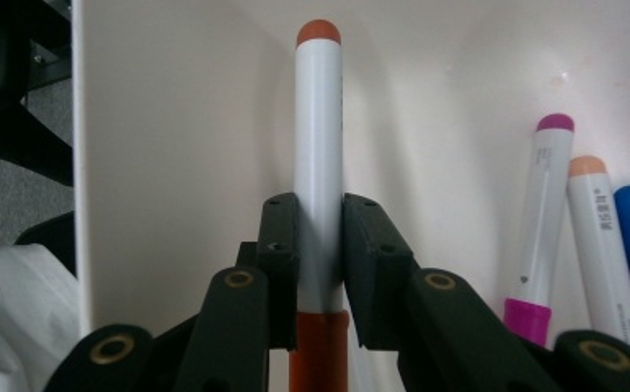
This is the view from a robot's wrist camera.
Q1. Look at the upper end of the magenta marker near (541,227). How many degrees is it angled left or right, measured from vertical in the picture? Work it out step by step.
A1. Ends: upper (558,113); lower (524,340)
Result: 9° right.

